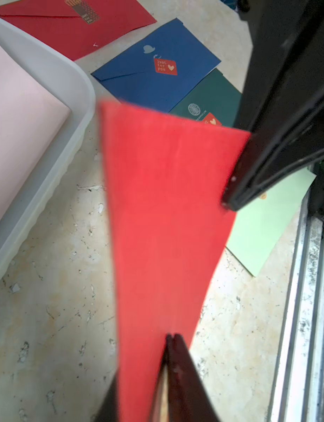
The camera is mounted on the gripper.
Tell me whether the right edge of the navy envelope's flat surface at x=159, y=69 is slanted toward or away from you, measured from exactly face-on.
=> away
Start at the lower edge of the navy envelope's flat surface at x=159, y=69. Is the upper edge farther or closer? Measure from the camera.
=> farther
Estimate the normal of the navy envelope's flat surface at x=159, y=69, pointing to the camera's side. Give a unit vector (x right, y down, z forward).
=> x=0.31, y=-0.34, z=-0.88
